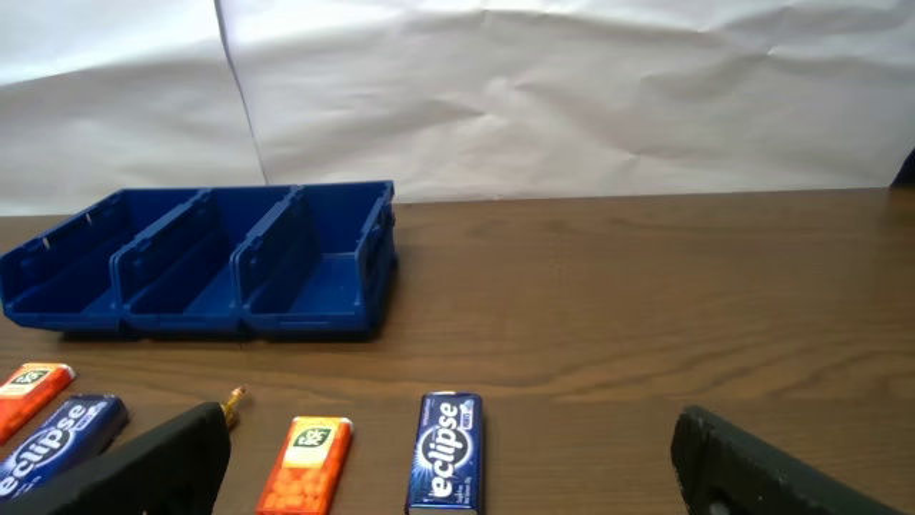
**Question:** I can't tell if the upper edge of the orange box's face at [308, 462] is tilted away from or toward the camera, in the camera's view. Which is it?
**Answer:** Away

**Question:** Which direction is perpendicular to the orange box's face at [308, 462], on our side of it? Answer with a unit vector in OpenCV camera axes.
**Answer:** x=-0.04, y=-0.86, z=-0.52

